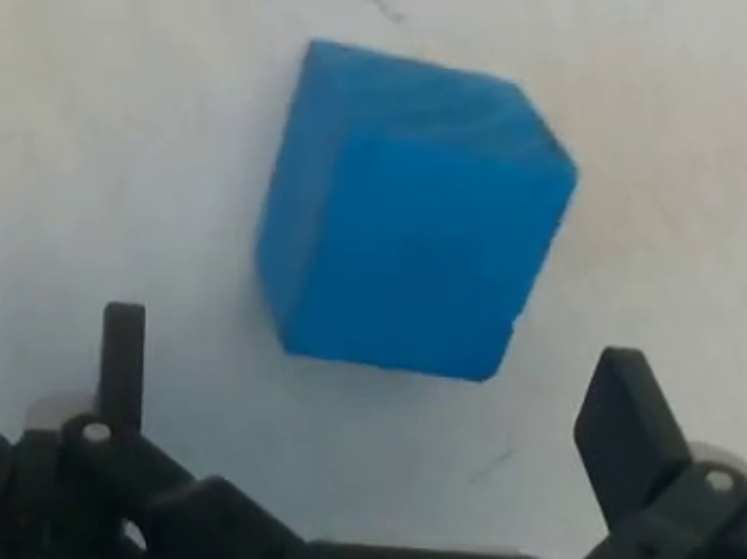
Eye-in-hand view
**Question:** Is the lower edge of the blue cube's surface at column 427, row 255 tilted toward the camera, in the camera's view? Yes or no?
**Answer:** no

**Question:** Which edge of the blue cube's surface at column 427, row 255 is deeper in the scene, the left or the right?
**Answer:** right

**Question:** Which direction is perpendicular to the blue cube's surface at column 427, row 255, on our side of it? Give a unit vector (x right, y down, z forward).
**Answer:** [0.18, 0.47, -0.87]

